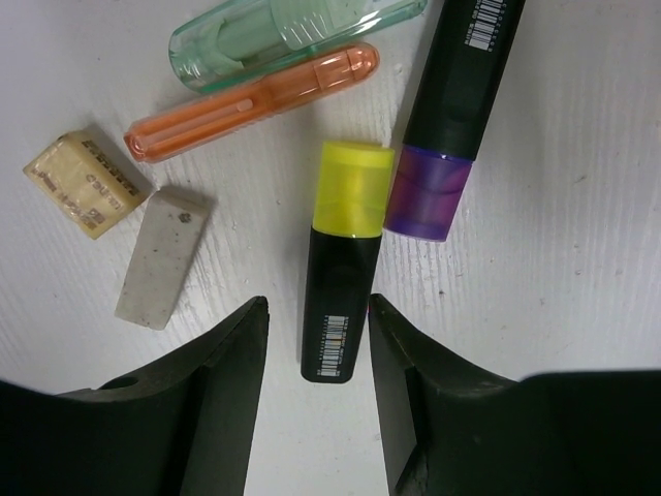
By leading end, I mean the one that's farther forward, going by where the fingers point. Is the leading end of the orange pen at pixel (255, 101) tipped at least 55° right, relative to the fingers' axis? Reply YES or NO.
YES
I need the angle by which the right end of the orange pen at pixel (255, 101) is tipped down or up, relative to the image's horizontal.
21° up
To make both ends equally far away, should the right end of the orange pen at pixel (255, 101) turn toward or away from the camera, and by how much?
0°
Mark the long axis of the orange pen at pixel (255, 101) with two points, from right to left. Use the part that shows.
(378, 54) and (130, 150)
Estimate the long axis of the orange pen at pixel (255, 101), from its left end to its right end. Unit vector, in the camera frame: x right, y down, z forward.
[0.93, -0.37, 0.03]
